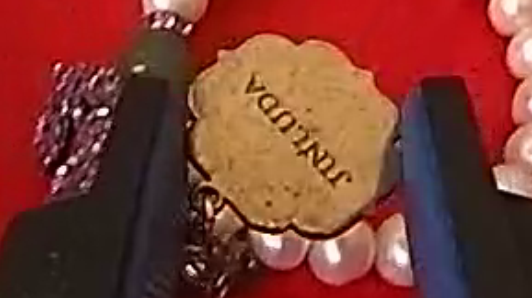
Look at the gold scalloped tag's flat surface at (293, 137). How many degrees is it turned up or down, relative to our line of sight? 8 deg up
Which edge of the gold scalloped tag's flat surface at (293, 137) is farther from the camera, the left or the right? The right edge
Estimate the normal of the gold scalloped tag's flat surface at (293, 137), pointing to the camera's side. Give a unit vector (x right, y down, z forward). [0.12, -0.12, -0.98]
